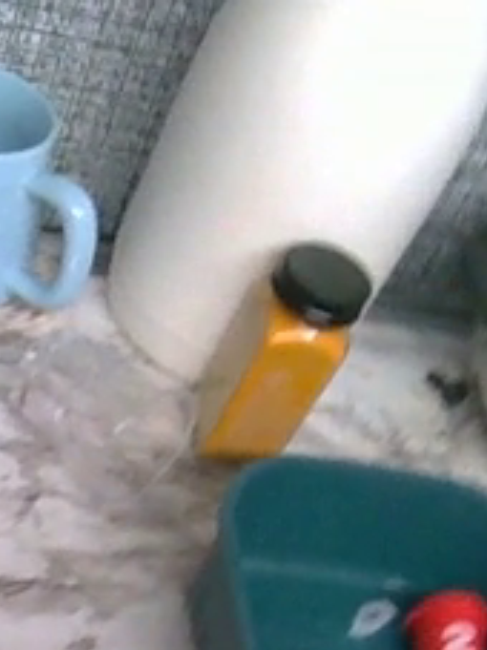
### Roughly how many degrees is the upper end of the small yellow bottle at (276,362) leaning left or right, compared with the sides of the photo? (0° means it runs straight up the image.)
Right by 31°

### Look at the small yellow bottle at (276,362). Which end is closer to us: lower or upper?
Upper

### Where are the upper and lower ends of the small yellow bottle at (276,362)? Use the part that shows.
(341,253) and (216,464)

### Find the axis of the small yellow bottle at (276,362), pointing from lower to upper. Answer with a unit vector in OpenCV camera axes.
(0.41, -0.78, -0.48)

